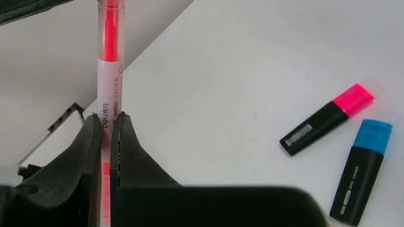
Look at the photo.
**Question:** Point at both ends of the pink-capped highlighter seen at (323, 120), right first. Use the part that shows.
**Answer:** (367, 90) and (283, 148)

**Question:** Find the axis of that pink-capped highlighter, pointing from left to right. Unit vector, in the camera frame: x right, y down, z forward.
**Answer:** (0.77, -0.62, -0.16)

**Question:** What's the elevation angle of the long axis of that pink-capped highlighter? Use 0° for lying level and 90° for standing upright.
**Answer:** 1°.

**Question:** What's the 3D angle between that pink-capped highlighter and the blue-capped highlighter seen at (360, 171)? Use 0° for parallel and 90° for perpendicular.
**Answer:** 35°.

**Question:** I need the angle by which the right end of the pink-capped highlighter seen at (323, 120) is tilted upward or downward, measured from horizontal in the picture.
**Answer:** Upward by 35°.

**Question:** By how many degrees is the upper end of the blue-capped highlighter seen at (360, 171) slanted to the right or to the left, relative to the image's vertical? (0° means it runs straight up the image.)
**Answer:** To the right by 18°.

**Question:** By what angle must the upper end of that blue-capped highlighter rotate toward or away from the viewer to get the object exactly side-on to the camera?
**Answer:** Turn it toward the viewer by 15°.

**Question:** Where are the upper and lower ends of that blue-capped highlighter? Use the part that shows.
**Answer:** (377, 120) and (343, 222)

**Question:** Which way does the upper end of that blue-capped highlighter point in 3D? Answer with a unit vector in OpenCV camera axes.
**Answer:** (0.41, -0.88, 0.24)

